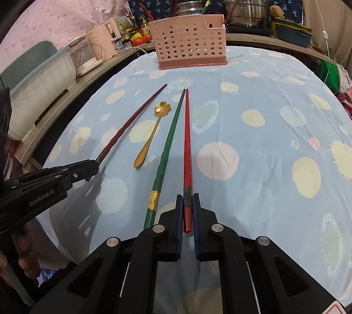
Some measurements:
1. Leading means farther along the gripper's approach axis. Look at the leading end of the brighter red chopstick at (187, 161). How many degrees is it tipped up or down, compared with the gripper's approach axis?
up by 36 degrees
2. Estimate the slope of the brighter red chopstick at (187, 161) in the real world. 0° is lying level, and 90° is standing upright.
5 degrees
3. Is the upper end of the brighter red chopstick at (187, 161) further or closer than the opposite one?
further
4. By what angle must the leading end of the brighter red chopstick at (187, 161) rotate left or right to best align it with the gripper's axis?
turn it right by 1 degree
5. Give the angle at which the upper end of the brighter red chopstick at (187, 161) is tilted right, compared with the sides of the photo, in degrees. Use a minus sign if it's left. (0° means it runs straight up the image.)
0
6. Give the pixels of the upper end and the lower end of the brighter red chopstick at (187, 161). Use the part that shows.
(187, 89) and (188, 232)
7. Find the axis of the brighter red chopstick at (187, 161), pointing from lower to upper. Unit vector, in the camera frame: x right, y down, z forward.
(0.04, -0.75, 0.66)
